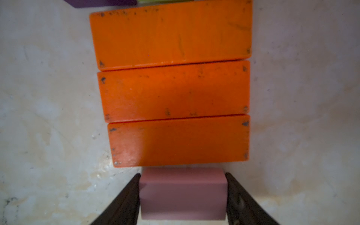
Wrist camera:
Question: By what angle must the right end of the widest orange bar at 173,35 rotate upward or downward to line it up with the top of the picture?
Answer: turn it 3 degrees down

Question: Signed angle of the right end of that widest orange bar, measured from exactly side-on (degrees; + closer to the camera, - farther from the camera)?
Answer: 4

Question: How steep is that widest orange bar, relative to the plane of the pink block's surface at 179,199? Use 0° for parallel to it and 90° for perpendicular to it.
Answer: 0 degrees

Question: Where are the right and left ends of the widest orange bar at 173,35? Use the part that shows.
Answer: 255,30 and 89,40

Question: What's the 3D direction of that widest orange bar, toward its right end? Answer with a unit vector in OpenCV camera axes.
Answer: (1.00, -0.04, -0.03)

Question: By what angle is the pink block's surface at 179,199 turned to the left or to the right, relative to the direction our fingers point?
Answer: 1 degree left

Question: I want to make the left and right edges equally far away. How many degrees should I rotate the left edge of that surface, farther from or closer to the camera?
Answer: turn it 2 degrees closer to the camera

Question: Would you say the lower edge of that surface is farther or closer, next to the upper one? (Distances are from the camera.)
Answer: farther

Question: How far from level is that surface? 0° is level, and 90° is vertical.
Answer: 4 degrees

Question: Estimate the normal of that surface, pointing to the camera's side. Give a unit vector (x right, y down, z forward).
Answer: (-0.03, 0.10, -0.99)

